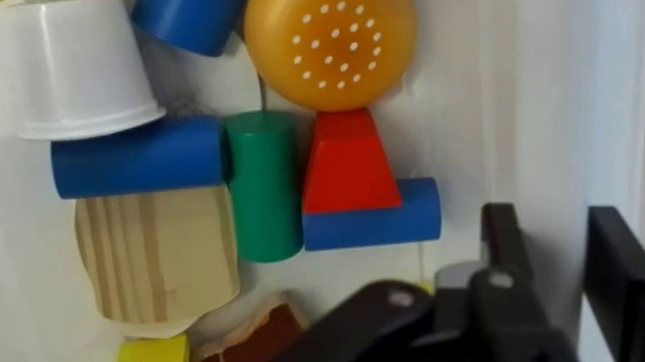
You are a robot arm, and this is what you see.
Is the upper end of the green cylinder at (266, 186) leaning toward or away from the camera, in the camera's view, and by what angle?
Toward by 25°
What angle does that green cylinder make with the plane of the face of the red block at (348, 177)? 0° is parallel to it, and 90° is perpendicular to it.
2°
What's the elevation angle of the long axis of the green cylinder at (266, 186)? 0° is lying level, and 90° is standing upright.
1°
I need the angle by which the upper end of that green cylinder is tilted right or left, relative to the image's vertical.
Left by 3°
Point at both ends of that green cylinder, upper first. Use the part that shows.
(261, 111) and (270, 262)
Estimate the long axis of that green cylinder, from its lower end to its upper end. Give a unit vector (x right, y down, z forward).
(-0.02, -0.91, -0.42)
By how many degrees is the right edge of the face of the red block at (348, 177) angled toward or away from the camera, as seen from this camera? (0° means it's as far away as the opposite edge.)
Away by 5°
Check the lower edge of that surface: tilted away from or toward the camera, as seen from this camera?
Away
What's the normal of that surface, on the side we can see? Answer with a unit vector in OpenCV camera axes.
(0.04, 0.38, -0.92)
